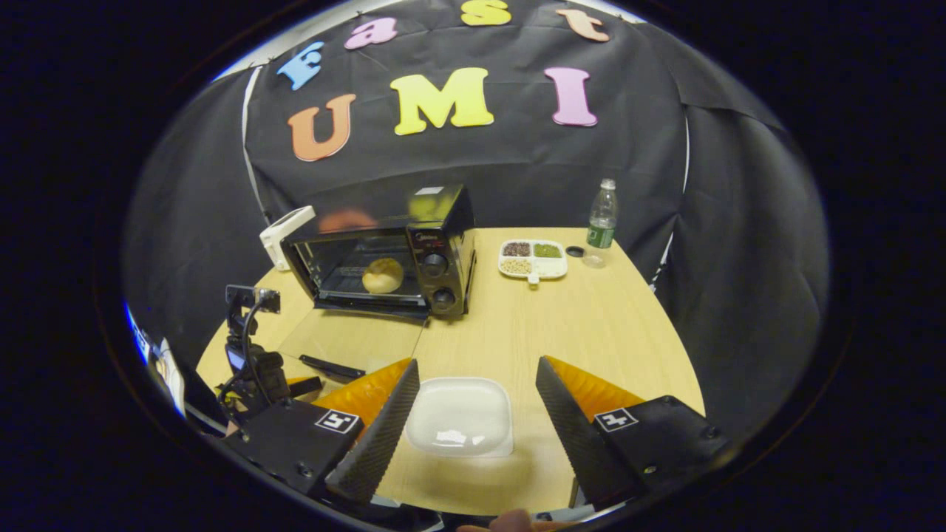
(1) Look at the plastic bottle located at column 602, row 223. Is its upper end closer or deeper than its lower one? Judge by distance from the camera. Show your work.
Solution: Ends: upper column 607, row 178; lower column 593, row 267
Axis, lower to upper (right, down, forward): (0.00, -0.91, -0.41)
Result: closer
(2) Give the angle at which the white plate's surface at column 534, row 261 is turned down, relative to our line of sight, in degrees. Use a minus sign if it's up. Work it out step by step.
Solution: Normal (right, down, forward): (-0.10, -0.77, -0.63)
Result: -52
